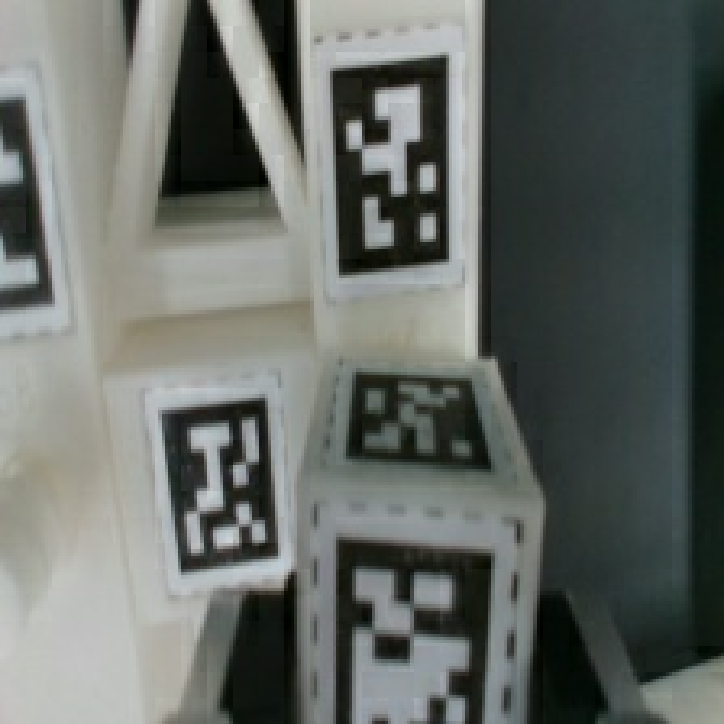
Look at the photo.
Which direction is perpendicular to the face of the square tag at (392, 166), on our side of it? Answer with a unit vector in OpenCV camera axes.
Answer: (0.02, 0.32, -0.95)
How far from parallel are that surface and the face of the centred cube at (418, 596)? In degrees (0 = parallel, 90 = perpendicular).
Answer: 5 deg
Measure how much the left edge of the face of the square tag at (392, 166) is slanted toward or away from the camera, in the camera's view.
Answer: toward the camera by 5 deg
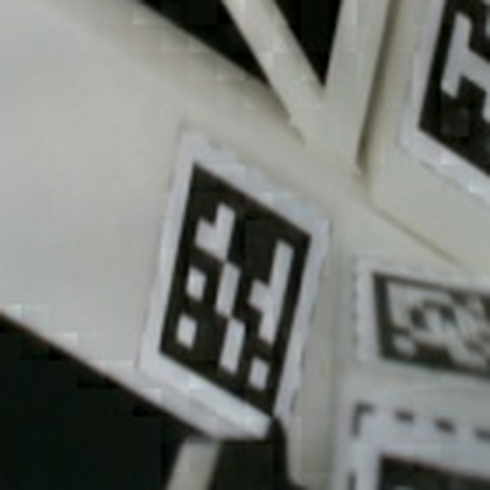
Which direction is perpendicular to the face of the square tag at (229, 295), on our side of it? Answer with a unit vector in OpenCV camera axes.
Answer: (-0.18, 0.26, -0.95)
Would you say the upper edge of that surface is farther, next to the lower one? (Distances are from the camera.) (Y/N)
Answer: N
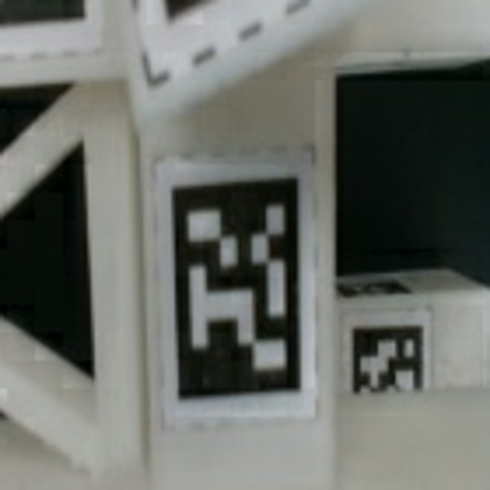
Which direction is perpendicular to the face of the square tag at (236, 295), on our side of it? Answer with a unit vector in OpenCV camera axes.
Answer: (0.03, 0.12, -0.99)
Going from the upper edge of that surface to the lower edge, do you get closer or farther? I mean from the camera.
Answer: farther
